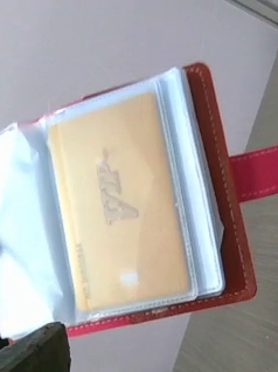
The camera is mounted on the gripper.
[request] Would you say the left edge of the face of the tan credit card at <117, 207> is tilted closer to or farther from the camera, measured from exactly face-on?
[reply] farther from the camera
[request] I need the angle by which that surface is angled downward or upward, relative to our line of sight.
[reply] upward by 9 degrees
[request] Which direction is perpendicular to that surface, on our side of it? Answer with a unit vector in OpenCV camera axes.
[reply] (-0.53, -0.17, -0.83)
